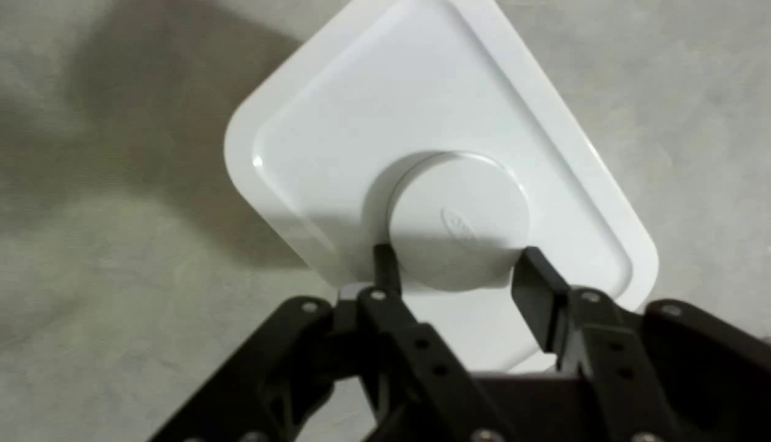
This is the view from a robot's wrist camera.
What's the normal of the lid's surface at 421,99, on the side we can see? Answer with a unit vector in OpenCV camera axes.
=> (0.07, 0.31, -0.95)
